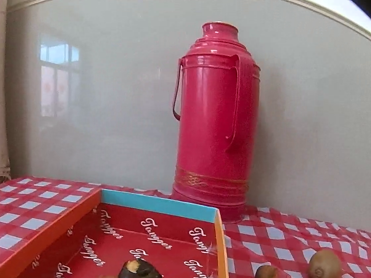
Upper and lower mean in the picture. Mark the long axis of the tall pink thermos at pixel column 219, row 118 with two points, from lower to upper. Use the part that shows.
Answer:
column 207, row 216 and column 218, row 21
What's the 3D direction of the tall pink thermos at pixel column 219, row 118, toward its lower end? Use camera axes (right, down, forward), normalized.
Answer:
[-0.08, 0.99, 0.11]
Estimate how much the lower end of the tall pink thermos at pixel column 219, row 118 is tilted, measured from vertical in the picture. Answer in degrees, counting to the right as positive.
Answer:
-3
